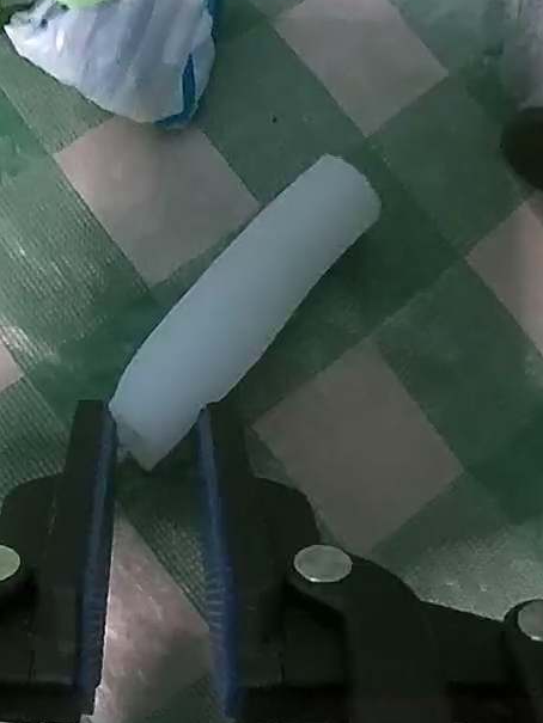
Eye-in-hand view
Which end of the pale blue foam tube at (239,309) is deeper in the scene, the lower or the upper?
Upper
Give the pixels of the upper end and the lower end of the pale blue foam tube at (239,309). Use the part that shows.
(354,169) and (119,446)
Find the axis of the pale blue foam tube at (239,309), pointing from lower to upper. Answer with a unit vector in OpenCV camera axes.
(0.59, -0.74, 0.33)
